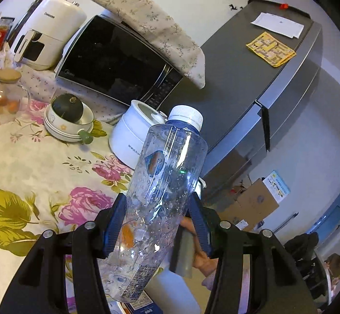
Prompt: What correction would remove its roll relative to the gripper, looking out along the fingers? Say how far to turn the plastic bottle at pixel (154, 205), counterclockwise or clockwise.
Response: Turn it 20° counterclockwise

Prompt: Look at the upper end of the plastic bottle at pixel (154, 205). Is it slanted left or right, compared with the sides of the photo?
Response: Right

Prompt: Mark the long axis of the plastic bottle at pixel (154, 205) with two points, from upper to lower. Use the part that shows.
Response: (187, 105) and (119, 301)

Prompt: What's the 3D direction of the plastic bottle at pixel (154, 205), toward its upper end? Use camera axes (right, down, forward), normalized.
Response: (0.30, -0.92, 0.24)

